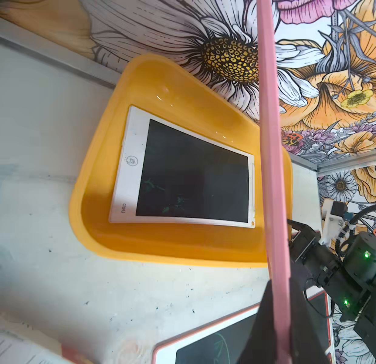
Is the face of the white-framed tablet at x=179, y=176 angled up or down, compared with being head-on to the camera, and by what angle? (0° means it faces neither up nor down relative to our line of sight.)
up by 13 degrees
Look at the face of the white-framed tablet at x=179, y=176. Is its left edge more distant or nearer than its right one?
nearer
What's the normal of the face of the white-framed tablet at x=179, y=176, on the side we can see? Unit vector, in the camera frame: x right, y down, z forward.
[0.46, -0.18, -0.87]
